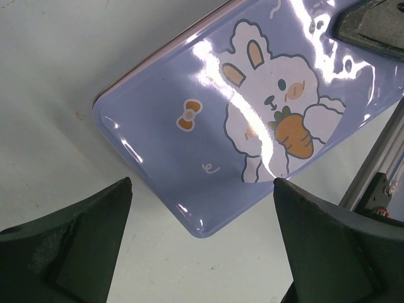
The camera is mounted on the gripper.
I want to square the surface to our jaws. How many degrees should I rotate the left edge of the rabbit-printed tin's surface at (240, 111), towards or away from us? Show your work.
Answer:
Normal (right, down, forward): (0.25, 0.32, -0.92)
Line between the fingertips: (1.00, -0.01, -0.01)
Result: turn it 15° away from us
